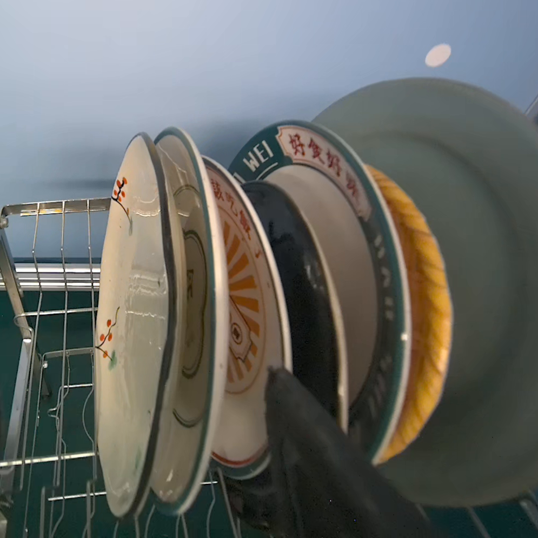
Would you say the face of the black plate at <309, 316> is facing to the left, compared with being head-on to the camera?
Yes
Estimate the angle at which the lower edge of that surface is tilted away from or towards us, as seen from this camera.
Towards by 1 degree
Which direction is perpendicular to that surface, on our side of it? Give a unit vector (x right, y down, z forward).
[-0.68, -0.09, -0.72]
